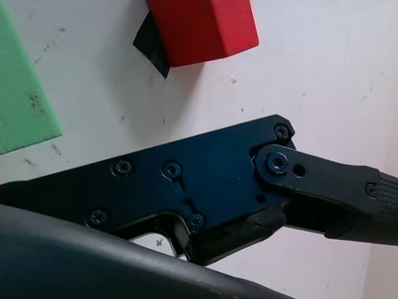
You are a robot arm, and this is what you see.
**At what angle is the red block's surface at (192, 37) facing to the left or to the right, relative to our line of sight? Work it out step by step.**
Normal (right, down, forward): [-0.62, 0.44, -0.65]
Result: 41° to the left

